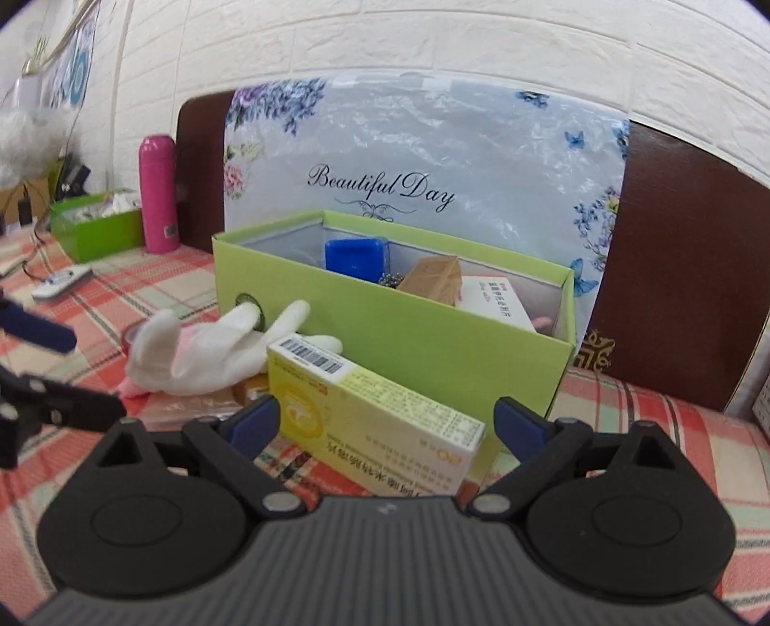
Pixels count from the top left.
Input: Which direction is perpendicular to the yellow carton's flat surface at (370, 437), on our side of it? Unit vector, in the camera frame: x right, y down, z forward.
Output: x=-0.53, y=0.30, z=-0.80
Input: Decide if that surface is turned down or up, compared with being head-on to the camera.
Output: down
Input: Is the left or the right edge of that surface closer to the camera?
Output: right
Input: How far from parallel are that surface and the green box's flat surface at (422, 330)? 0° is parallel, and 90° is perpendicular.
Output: 5°
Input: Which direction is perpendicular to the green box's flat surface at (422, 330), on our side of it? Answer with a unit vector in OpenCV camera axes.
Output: x=-0.46, y=0.36, z=-0.81
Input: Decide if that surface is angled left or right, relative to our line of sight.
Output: left
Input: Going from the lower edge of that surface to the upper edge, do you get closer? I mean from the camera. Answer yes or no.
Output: yes
